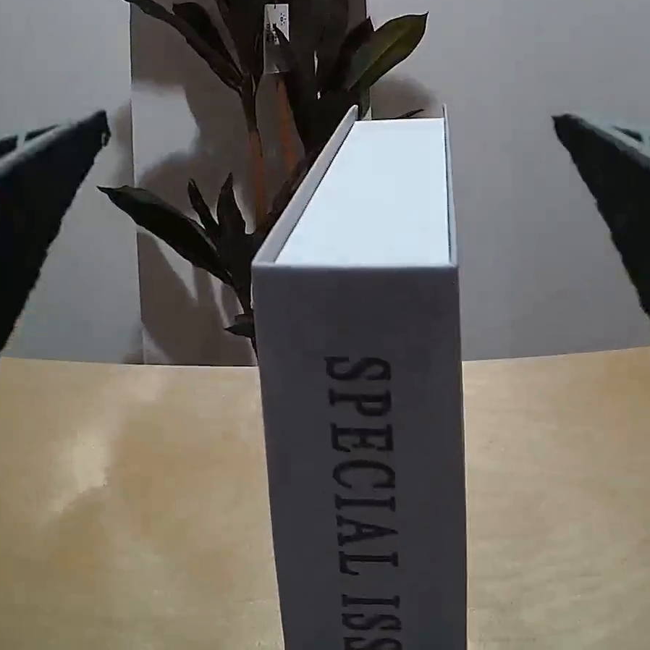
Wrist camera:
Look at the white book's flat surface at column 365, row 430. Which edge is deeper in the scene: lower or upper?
The lower edge
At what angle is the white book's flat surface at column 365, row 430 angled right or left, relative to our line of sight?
5° left
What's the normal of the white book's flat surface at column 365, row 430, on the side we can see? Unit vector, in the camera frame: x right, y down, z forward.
[-0.13, 0.46, -0.88]
